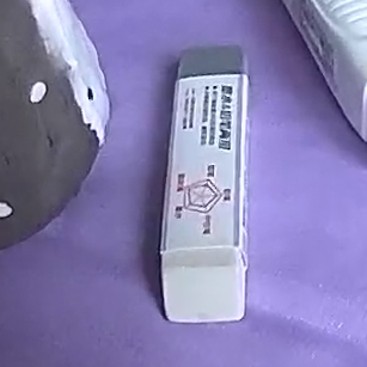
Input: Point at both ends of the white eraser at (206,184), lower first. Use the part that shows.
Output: (204,322) and (211,46)
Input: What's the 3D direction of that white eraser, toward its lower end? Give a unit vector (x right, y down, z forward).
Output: (-0.03, 0.85, -0.52)
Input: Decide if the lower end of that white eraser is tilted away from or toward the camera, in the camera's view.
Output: Toward.
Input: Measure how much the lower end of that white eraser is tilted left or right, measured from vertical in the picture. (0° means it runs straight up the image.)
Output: 1 degree left.
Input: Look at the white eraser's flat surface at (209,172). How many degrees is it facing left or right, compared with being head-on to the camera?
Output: 14 degrees left.
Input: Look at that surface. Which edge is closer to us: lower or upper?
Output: Lower.
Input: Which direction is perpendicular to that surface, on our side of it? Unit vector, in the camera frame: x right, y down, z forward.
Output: (-0.23, -0.54, -0.81)
